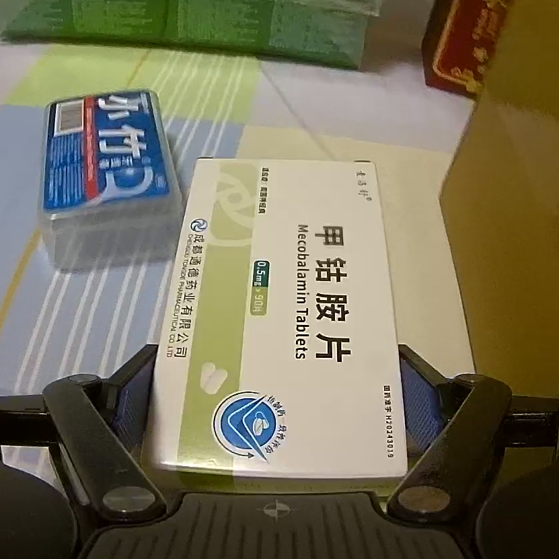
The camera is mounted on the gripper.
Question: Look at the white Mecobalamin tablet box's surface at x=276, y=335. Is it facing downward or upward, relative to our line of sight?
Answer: Up

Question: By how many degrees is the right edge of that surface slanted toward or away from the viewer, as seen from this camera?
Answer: 0 degrees

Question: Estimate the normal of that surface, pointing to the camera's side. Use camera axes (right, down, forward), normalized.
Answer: (0.00, -0.57, -0.82)

